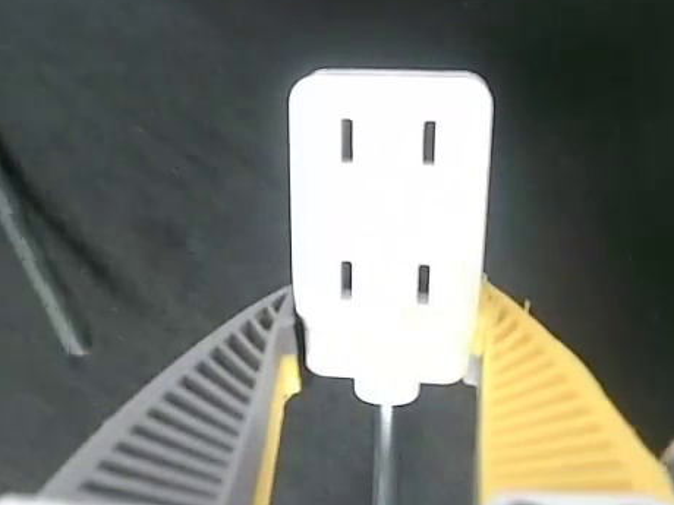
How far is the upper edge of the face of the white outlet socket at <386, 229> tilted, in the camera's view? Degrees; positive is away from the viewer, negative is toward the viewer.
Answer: -20
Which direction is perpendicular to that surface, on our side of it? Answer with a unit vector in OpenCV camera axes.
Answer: (-0.14, 0.37, -0.92)
